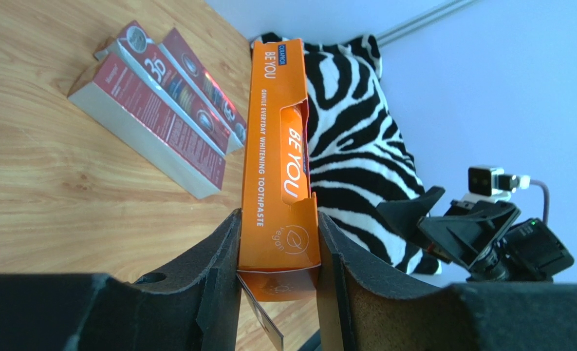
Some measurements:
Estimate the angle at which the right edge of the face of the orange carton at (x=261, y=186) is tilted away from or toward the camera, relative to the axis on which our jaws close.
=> 4° toward
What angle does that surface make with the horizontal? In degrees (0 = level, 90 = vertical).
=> 65°
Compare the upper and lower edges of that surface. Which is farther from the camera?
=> Upper
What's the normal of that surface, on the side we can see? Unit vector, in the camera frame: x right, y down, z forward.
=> [-0.05, -0.59, -0.81]
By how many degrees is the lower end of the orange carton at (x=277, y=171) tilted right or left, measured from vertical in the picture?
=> 0°
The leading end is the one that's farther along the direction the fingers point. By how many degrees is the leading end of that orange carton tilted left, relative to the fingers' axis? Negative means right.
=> 1
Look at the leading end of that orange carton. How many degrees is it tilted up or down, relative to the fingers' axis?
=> 4° up
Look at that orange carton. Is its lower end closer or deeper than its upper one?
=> Closer
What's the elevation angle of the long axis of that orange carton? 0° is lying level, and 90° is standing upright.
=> 1°
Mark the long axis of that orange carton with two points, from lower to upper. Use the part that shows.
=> (x=278, y=300) and (x=276, y=40)
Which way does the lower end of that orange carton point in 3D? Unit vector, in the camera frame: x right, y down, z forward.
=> [0.03, 0.80, -0.60]
